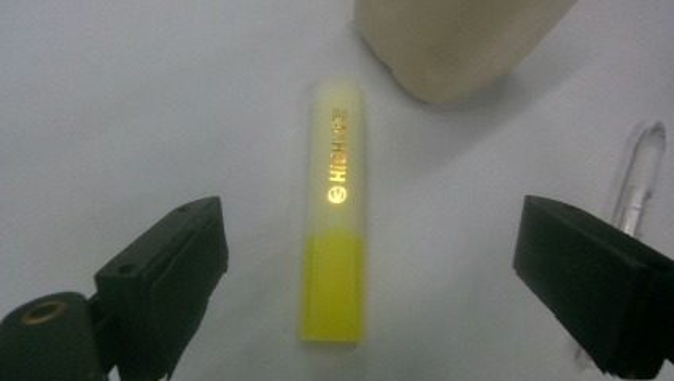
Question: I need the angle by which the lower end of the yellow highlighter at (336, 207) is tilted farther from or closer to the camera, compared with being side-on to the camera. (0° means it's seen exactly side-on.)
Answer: Closer to the camera by 22 deg

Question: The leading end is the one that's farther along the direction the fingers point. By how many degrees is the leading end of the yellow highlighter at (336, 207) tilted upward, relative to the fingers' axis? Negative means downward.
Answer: 51

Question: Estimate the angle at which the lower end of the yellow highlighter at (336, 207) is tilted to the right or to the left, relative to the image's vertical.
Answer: To the left by 2 deg

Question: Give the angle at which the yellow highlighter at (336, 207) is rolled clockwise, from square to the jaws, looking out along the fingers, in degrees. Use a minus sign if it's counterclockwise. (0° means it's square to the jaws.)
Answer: 3

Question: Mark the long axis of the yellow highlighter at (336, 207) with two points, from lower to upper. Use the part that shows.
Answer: (330, 341) and (342, 78)

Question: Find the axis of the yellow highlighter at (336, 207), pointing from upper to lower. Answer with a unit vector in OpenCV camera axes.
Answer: x=-0.04, y=0.93, z=-0.37

